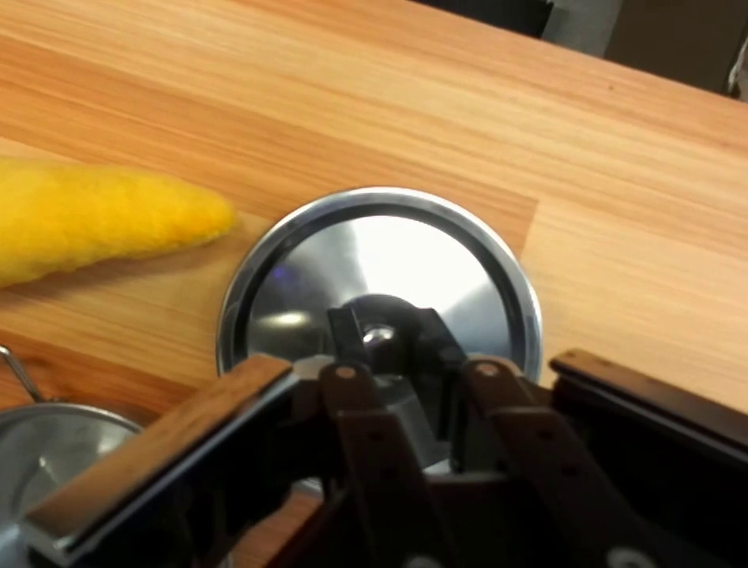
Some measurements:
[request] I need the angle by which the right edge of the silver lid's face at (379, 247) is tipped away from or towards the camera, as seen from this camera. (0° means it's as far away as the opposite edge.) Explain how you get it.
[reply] Normal (right, down, forward): (0.13, 0.11, -0.99)
Result: 8° away
